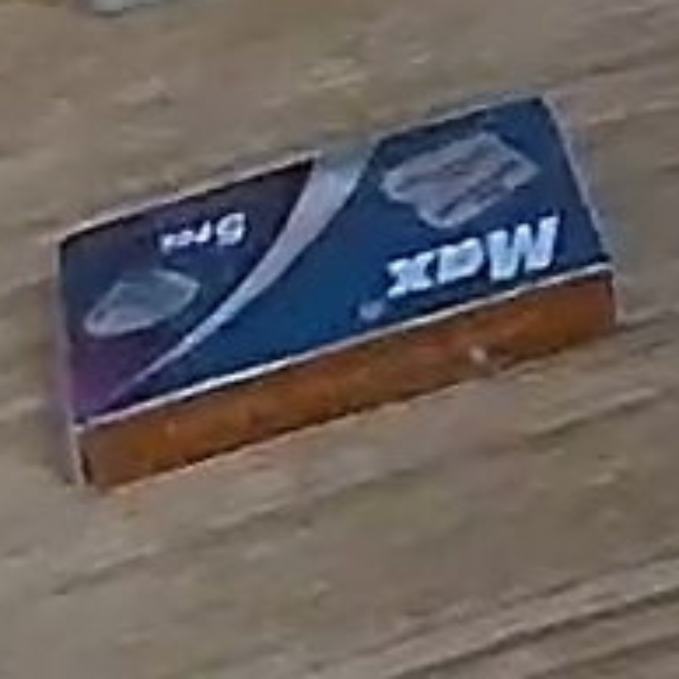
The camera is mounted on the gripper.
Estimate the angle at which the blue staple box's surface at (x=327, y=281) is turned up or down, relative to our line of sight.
49° up

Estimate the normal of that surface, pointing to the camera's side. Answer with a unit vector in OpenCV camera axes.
[-0.23, -0.71, -0.66]

